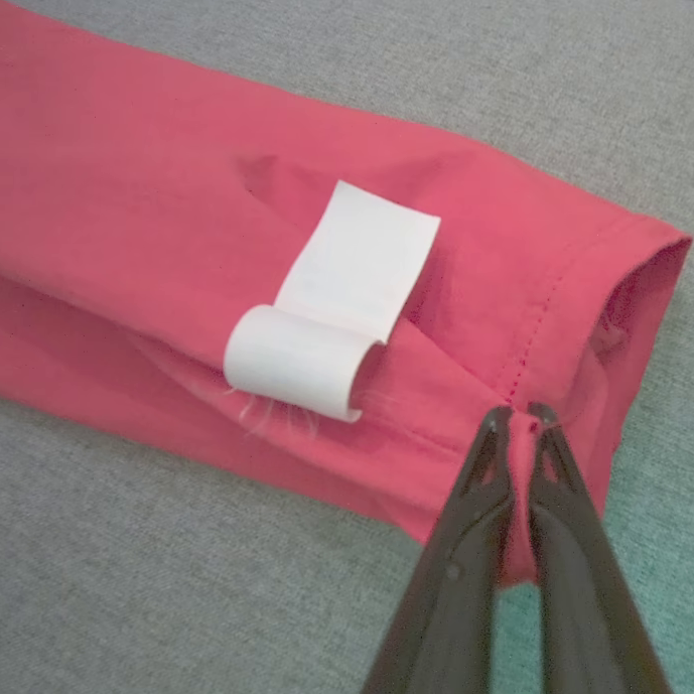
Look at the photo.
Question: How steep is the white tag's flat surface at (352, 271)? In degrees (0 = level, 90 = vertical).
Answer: 4°

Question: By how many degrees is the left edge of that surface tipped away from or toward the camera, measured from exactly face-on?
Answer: 14° away from the camera

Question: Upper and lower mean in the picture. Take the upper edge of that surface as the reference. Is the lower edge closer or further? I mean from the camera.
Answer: closer

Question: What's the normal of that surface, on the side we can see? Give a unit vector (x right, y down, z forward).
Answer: x=-0.23, y=-0.42, z=-0.88

